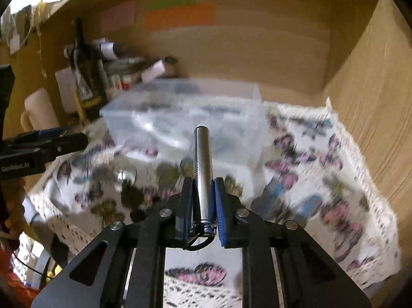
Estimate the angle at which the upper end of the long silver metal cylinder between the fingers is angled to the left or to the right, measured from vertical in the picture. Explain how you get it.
Ends: upper (201, 126); lower (208, 235)
Result: 4° left.
